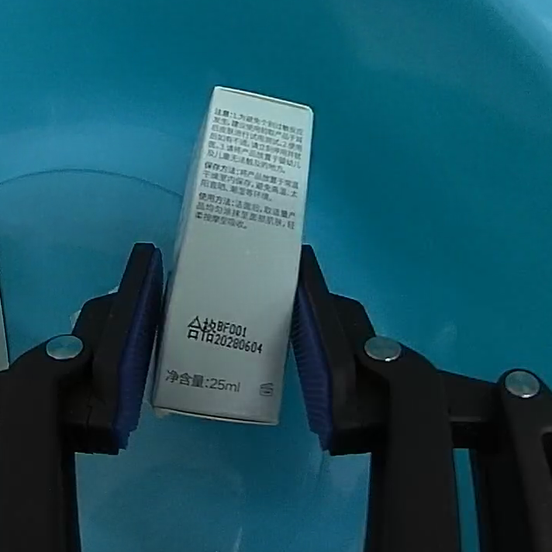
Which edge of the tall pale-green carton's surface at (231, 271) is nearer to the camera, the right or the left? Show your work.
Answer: Normal (right, down, forward): [0.24, -0.12, -0.96]
Result: the left edge
